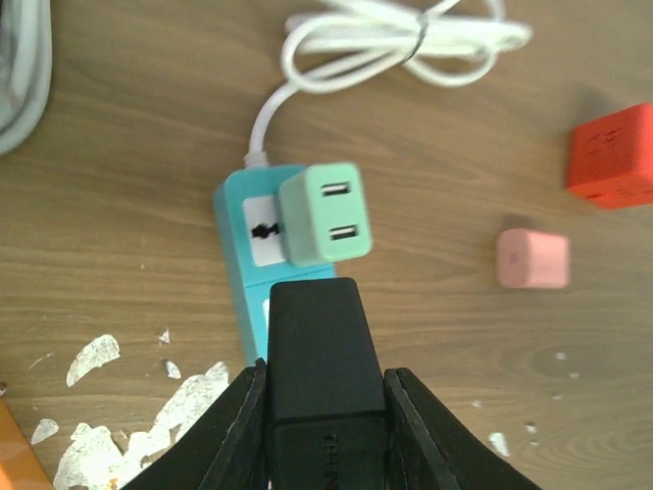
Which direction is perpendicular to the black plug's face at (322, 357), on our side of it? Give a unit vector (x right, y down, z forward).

[0.00, -0.85, -0.52]

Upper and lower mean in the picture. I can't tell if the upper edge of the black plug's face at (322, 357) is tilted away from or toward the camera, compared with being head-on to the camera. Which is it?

Away from the camera.

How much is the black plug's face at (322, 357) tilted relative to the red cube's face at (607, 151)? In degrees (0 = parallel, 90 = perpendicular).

64°.

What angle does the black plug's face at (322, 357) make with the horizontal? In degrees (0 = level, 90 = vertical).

57°.

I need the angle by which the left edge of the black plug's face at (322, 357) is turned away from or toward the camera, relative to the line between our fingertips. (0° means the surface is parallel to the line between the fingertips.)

1° toward the camera.

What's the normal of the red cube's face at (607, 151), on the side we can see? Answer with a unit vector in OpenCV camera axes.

[-0.89, -0.27, -0.37]

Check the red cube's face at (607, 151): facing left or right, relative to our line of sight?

Left.

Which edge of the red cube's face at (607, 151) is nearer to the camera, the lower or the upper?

The lower edge.

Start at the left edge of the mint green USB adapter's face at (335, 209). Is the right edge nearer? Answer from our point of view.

No.

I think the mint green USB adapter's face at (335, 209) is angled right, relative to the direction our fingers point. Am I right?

Yes.

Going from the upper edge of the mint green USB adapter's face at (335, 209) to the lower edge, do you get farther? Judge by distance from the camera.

No.

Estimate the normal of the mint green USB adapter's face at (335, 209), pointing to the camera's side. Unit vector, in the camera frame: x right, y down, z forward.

[0.39, -0.09, -0.92]

